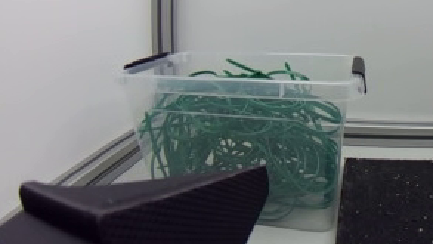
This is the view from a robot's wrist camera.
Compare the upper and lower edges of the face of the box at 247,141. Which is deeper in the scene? lower
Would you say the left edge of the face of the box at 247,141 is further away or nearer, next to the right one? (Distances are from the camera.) further away
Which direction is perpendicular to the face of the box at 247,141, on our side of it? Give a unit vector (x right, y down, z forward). [-0.40, 0.43, -0.81]
